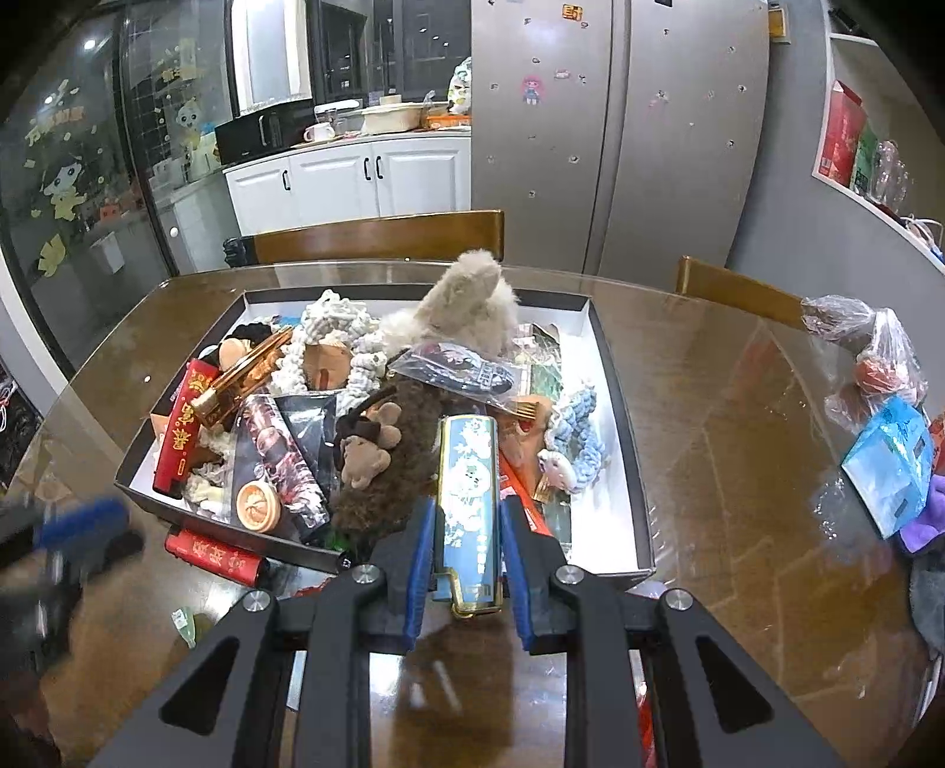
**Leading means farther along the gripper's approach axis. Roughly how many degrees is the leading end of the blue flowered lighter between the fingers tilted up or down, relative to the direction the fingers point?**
Up by 37 deg

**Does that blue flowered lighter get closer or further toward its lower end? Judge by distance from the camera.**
Closer

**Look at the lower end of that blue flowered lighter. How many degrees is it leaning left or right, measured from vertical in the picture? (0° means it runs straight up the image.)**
Left by 1 deg

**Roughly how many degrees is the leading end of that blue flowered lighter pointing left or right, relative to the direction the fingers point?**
Right by 1 deg

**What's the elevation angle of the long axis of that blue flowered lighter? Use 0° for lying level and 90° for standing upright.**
2 deg

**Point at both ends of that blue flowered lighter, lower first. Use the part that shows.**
(466, 617) and (469, 414)

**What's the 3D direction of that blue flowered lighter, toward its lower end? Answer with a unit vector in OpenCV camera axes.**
(0.00, 0.74, -0.67)

